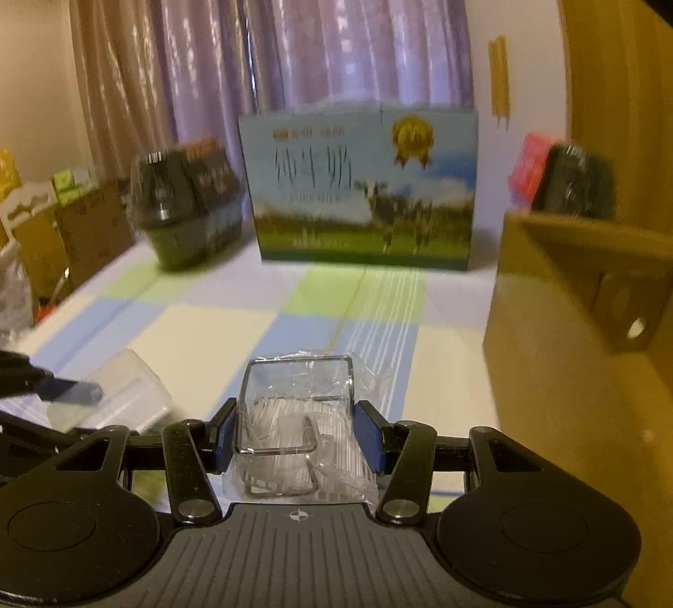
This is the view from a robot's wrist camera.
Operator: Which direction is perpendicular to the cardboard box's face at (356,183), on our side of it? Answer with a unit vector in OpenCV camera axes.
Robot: x=-0.21, y=0.54, z=-0.81
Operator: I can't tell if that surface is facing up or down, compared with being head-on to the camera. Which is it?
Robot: down
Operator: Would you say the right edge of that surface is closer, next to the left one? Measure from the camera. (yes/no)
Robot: yes
